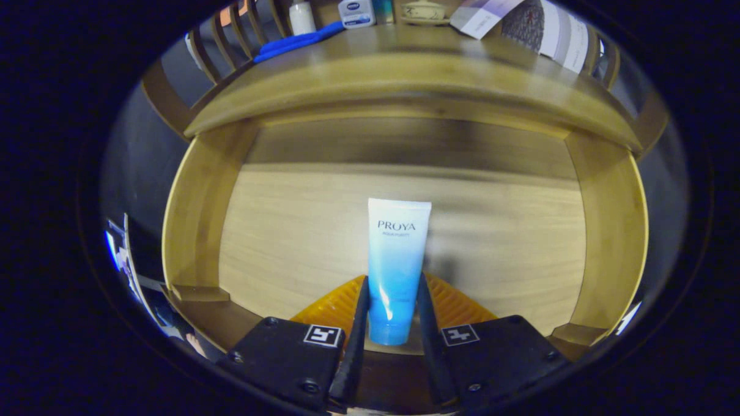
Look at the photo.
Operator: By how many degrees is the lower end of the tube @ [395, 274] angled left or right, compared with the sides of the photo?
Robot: 7° left
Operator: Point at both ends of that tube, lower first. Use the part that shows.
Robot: [385, 345] and [404, 200]
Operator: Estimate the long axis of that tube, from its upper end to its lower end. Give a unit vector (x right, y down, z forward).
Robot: [-0.11, 0.99, -0.02]
